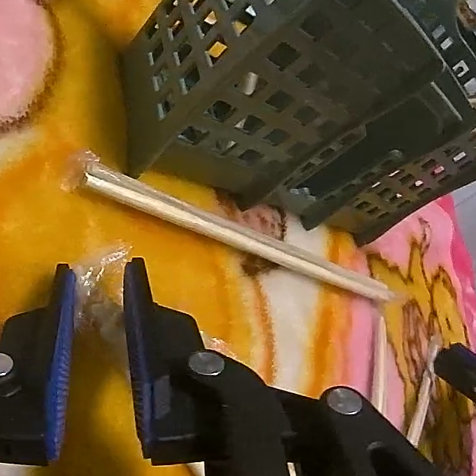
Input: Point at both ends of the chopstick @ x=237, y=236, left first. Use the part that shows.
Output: x=81, y=172 and x=391, y=298
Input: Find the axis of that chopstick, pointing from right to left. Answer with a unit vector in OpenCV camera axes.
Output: x=-0.70, y=-0.29, z=-0.65
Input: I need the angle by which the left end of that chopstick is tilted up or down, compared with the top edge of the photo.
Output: 22° up
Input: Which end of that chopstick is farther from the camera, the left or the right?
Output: right
